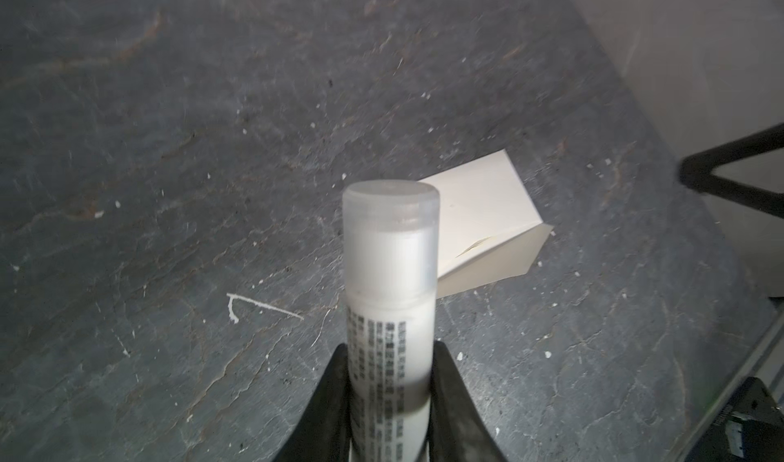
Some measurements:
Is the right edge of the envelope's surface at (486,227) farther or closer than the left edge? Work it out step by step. Normal (right, down, forward): [0.29, -0.25, -0.92]
Result: Farther.
